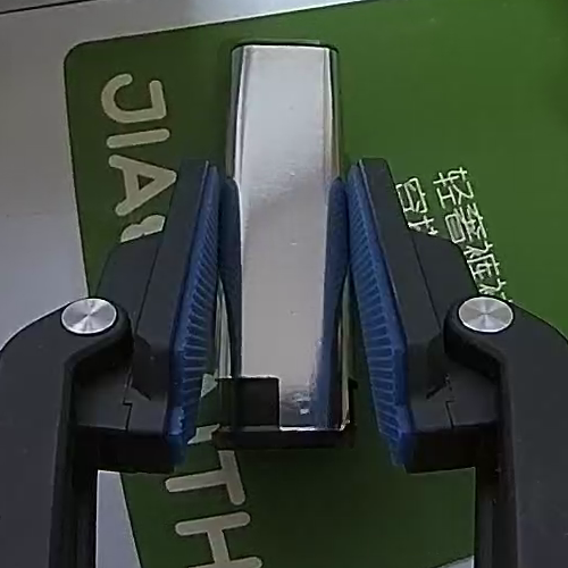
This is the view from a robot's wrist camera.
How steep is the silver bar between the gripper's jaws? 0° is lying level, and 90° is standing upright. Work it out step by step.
Ends: lower (283, 445); upper (282, 43)
Axis, upper to lower (right, down, forward): [0.00, 0.97, -0.23]
Up: [0.06, -0.22, -0.97]
Result: 0°

